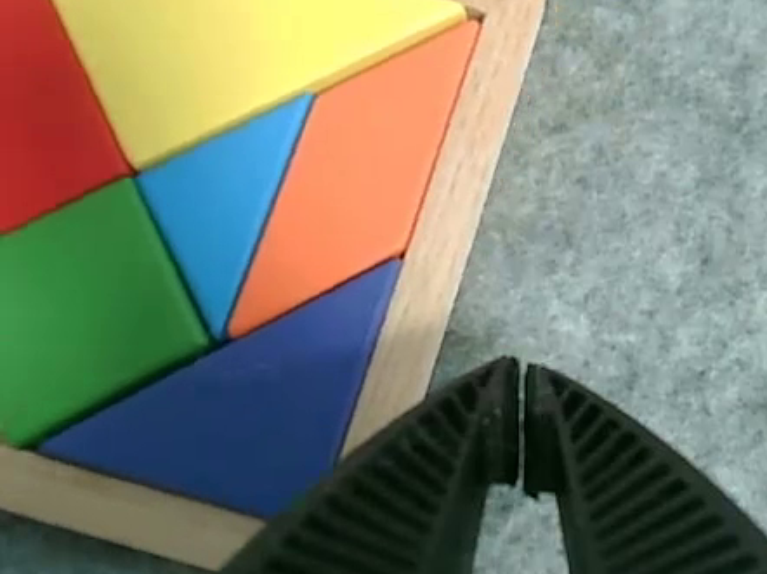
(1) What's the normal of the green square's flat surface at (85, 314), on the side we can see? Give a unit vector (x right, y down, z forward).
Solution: [-0.17, -0.17, -0.97]
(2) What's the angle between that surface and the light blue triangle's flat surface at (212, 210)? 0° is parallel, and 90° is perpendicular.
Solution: 3 degrees
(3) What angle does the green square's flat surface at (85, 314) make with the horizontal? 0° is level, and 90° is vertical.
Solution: 2 degrees
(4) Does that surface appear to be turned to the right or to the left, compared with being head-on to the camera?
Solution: Left
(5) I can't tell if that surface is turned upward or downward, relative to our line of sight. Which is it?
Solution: Up
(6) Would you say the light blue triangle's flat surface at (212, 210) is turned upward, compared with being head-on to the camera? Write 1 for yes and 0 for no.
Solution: 1
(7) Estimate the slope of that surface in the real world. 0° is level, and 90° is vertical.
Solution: 1 degree
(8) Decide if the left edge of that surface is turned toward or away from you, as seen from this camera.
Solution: Away
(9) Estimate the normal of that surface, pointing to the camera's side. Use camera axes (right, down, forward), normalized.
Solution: [-0.18, -0.21, -0.96]
